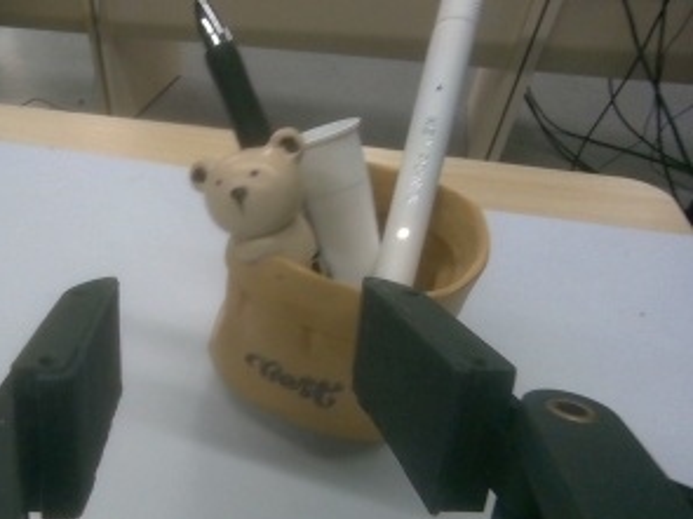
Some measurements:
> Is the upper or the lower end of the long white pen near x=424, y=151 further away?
upper
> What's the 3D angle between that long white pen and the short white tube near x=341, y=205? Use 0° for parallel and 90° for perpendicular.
29°
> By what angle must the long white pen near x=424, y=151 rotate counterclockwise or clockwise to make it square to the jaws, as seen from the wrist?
turn it 14° CCW
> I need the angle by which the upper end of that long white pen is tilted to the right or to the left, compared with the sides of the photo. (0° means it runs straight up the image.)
14° right
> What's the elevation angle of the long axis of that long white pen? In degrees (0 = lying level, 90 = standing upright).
44°
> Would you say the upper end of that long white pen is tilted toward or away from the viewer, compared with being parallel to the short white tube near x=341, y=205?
away
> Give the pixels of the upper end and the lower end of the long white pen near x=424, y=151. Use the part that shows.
x=461, y=0 and x=393, y=281
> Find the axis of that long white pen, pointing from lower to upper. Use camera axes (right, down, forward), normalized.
[0.22, -0.97, 0.12]
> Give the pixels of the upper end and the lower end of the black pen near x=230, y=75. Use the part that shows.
x=197, y=0 and x=260, y=145
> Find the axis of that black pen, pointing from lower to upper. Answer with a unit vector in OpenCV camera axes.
[-0.38, -0.92, -0.11]
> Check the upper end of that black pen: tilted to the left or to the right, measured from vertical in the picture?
left
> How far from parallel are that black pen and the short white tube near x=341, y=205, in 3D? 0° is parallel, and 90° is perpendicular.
13°
